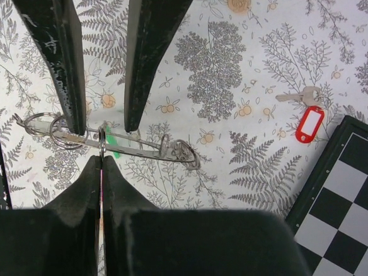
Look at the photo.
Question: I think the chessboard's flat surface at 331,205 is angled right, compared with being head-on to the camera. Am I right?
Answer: yes

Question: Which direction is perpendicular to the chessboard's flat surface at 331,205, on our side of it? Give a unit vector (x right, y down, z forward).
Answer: x=0.19, y=-0.03, z=-0.98

